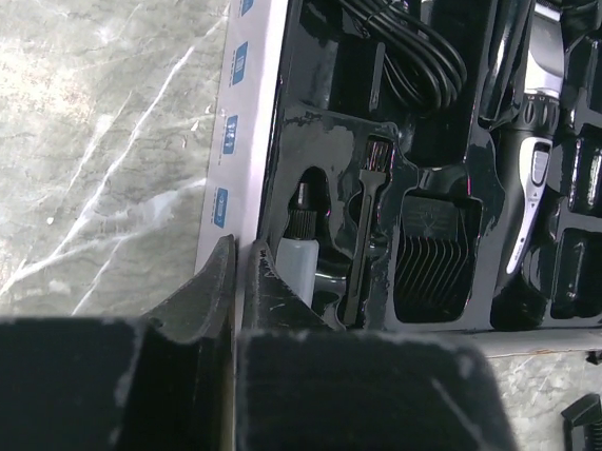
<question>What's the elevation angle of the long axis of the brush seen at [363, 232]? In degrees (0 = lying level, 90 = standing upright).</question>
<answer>2 deg</answer>
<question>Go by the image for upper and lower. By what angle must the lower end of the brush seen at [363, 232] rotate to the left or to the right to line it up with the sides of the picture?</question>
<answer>Turn it right by 10 deg</answer>
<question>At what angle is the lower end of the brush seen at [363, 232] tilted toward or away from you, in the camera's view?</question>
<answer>Away by 2 deg</answer>
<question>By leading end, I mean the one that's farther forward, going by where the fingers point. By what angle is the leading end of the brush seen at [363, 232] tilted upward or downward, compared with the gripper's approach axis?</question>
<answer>Up by 39 deg</answer>
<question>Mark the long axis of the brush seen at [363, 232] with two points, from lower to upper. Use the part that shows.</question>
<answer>[347, 326] and [379, 140]</answer>
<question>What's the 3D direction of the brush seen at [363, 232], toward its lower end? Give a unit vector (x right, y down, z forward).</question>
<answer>x=-0.17, y=0.98, z=0.04</answer>
